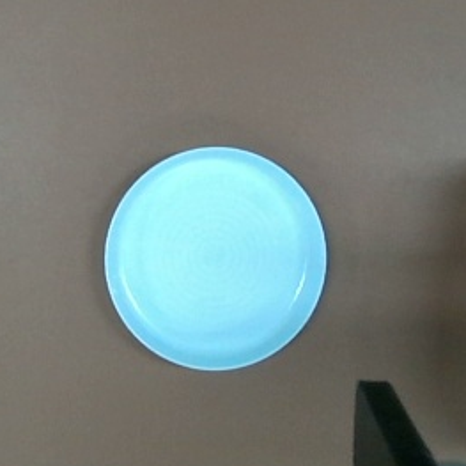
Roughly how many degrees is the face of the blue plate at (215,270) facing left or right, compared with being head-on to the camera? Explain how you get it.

Normal (right, down, forward): x=0.14, y=0.06, z=-0.99
Result: 7 degrees right

